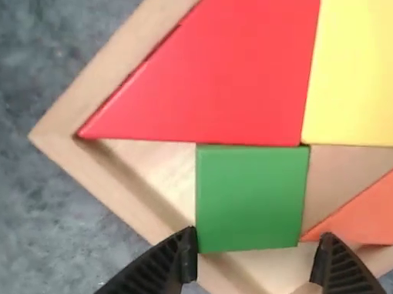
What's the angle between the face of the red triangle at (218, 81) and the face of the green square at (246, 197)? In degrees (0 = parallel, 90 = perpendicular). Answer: 3 degrees
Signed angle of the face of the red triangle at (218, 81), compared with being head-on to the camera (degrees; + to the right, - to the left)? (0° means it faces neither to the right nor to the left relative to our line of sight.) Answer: 0
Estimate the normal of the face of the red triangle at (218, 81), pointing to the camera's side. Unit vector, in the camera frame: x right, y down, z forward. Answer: x=-0.06, y=0.31, z=-0.95
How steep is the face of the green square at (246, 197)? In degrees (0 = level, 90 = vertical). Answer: 4 degrees
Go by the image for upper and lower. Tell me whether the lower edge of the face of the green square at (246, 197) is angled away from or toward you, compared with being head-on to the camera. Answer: away from me
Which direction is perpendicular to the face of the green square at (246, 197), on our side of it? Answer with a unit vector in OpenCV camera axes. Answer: x=-0.02, y=0.32, z=-0.95
